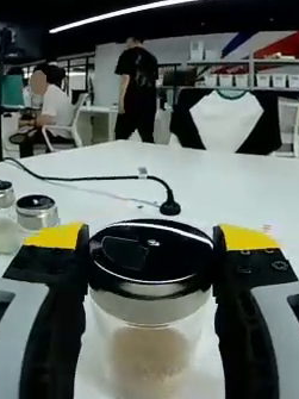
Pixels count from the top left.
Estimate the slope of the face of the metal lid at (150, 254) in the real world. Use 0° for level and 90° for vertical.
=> 6°
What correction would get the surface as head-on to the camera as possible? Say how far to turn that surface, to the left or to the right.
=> Turn it 2° to the left
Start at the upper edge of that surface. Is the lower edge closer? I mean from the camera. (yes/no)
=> Yes
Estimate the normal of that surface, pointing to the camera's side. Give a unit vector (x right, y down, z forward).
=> (0.03, -0.88, -0.48)
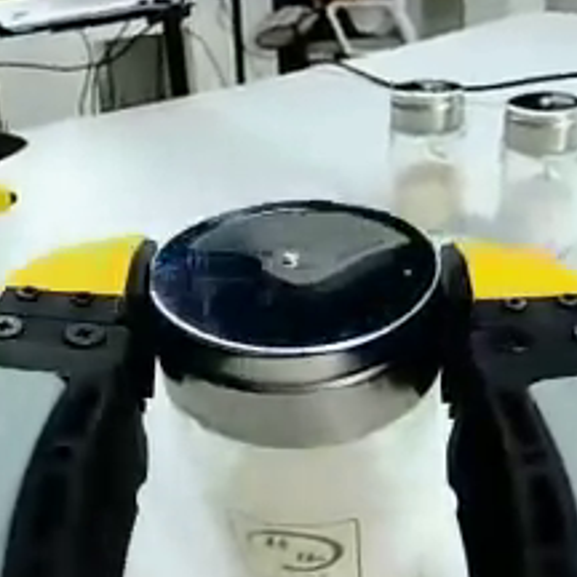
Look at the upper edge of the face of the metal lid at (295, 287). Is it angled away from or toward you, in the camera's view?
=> Away from me
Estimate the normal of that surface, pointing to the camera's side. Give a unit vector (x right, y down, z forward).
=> (-0.03, -0.69, -0.72)
